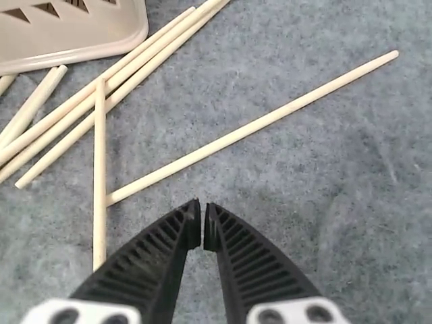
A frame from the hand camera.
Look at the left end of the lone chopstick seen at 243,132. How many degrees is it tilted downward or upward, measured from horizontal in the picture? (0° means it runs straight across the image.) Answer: Down by 27°.
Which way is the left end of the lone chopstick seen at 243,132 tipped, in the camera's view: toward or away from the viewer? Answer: Toward.
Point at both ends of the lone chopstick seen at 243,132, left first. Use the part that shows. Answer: 105,202 and 398,52
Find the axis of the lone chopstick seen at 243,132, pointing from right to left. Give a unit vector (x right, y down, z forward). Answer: (-0.88, 0.46, -0.14)
